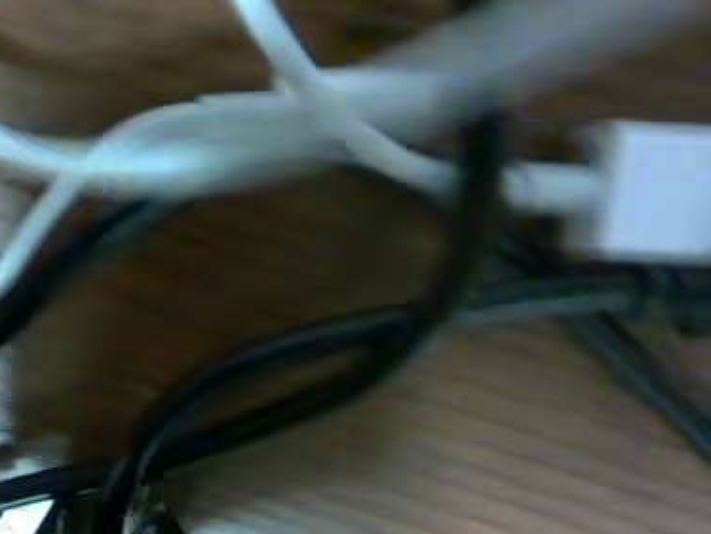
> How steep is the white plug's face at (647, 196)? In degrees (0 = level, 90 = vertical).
5°
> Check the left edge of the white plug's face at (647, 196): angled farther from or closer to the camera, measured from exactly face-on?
closer
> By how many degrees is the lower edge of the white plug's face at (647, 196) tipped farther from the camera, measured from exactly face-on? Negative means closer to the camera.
5
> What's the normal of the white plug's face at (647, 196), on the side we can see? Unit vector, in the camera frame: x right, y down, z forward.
(0.26, 0.14, -0.96)
